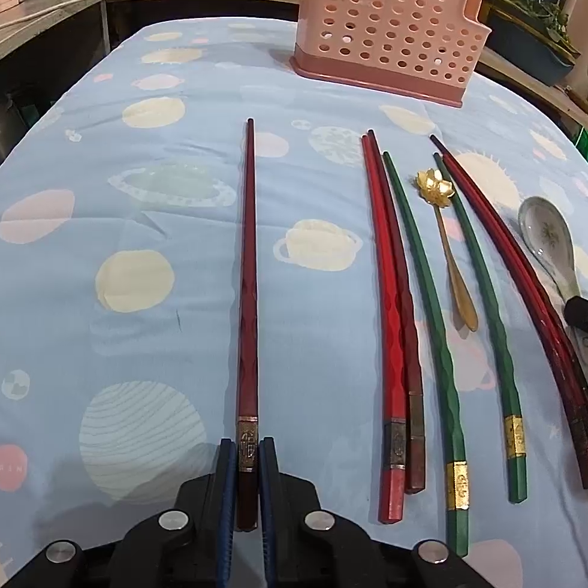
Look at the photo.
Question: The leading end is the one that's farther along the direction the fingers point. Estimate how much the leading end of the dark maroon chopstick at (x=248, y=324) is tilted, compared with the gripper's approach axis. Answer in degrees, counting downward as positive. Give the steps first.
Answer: Ends: upper (x=250, y=118); lower (x=246, y=531)
Axis, lower to upper (right, down, forward): x=-0.05, y=-0.83, z=0.56
Fingers: x=-0.14, y=-0.11, z=0.98
Result: -50

